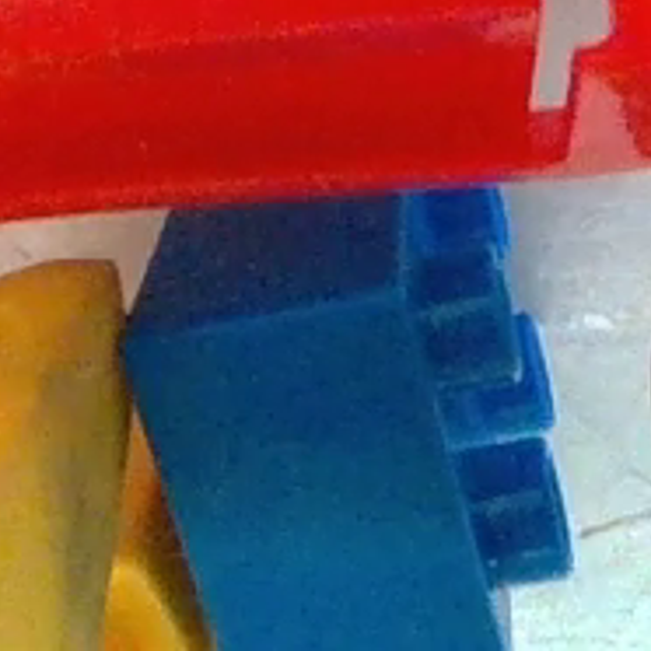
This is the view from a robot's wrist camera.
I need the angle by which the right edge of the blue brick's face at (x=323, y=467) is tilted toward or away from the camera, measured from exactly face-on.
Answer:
3° toward
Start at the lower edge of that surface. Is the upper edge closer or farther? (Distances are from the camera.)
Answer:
Closer
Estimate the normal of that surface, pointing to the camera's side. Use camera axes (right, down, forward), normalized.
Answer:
(-0.05, 0.53, -0.85)
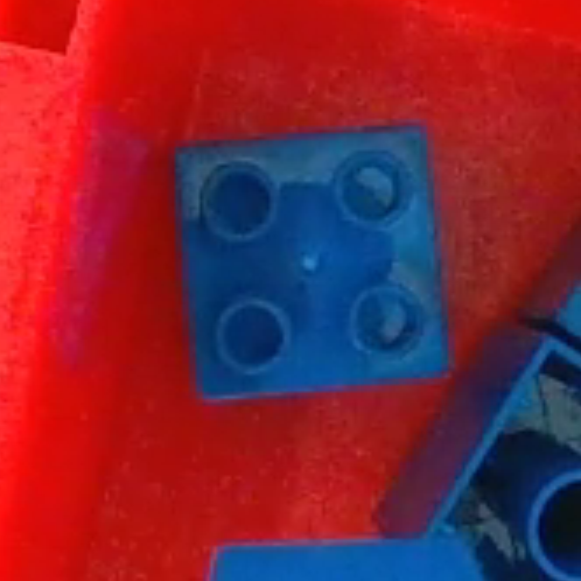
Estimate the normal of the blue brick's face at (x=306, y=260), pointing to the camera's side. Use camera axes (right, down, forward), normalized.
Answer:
(-0.02, 0.03, -1.00)
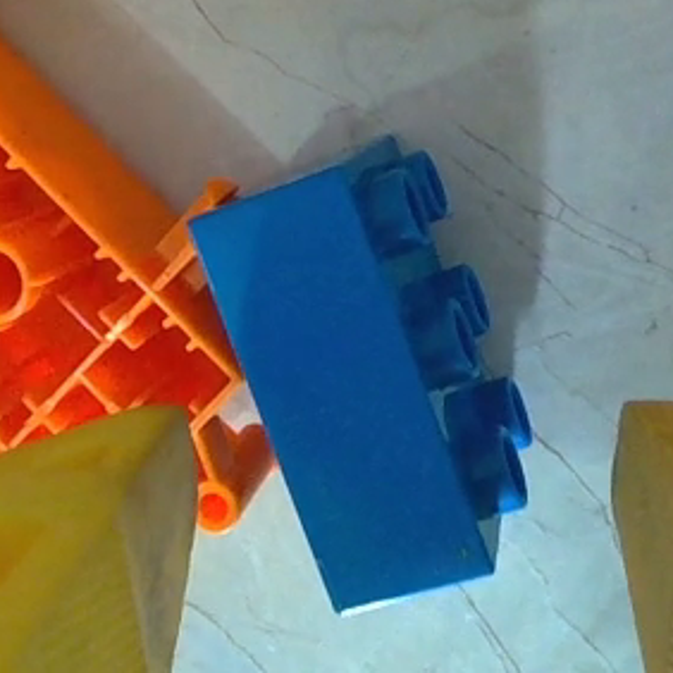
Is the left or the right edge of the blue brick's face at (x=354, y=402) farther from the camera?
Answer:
Left
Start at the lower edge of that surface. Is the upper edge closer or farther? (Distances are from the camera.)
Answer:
Closer
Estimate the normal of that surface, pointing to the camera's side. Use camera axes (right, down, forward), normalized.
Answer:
(-0.27, 0.30, -0.91)
